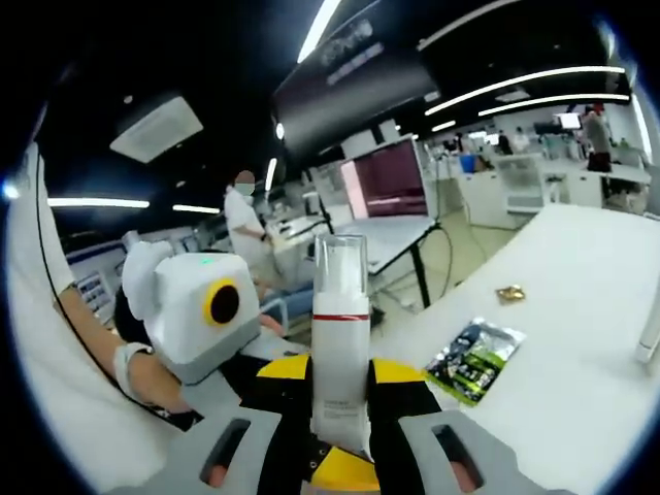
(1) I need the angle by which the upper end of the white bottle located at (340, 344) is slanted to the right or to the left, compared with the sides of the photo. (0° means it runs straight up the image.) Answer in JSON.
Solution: {"direction": "right", "degrees": 1}
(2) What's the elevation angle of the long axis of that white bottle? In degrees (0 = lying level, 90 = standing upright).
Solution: 57 degrees.
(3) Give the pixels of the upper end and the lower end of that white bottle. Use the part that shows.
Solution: (343, 234) and (338, 452)
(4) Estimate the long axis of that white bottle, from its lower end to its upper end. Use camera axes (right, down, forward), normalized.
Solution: x=0.03, y=-0.98, z=0.18
